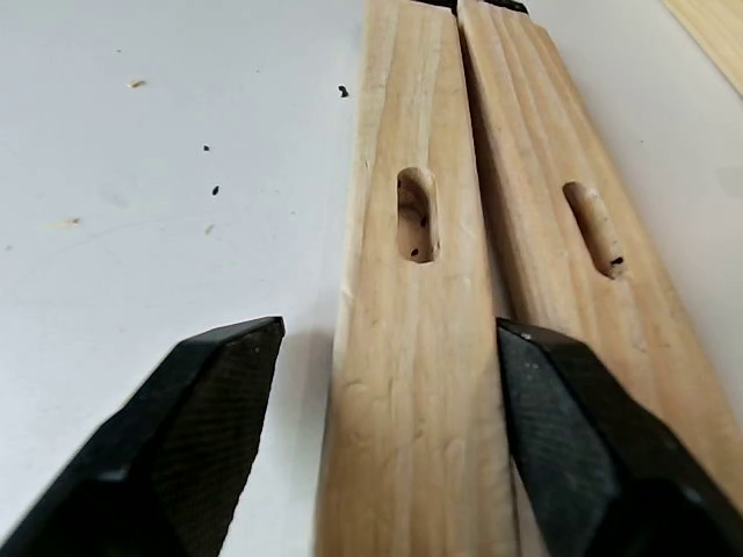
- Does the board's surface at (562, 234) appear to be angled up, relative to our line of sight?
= yes
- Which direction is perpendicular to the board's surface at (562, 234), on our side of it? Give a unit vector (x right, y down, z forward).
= [0.03, -0.49, -0.87]
